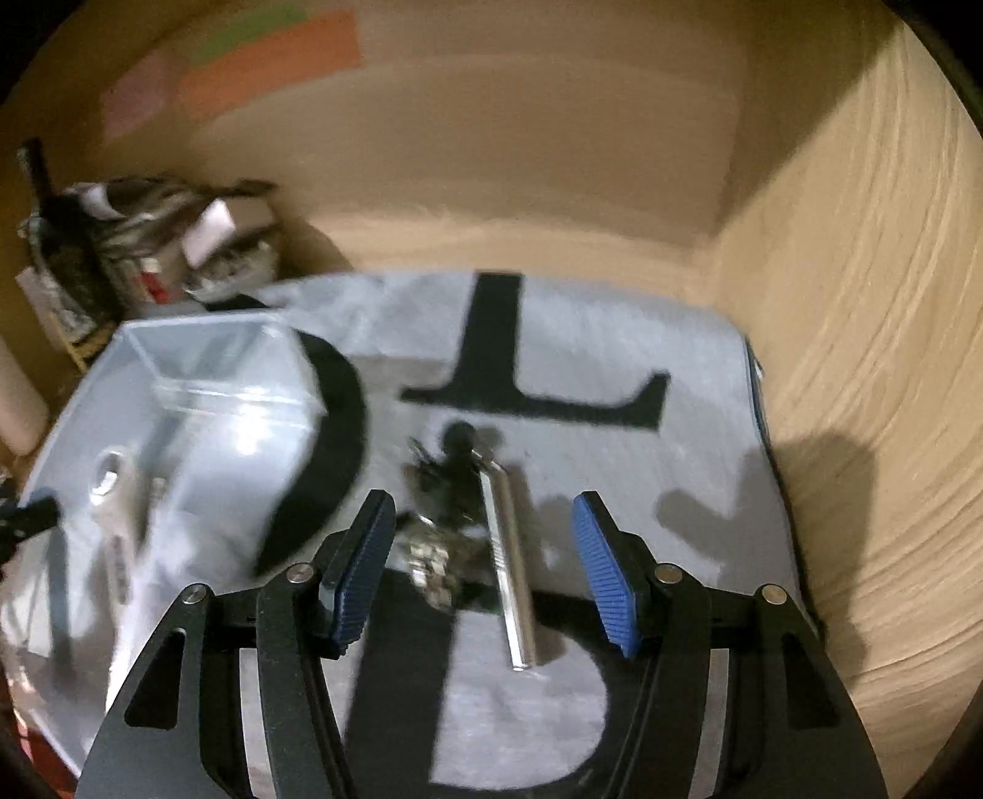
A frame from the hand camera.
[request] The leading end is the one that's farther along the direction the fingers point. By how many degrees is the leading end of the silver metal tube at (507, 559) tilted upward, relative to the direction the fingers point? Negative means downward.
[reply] 35
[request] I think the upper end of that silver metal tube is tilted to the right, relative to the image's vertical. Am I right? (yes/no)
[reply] No.
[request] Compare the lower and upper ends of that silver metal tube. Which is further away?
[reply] Upper.
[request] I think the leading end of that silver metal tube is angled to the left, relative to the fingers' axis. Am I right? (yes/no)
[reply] Yes.
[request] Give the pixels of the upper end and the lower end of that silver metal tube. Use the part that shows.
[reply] (488, 448) and (526, 669)
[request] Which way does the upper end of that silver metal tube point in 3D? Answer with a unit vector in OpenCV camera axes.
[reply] x=-0.15, y=-0.74, z=0.66
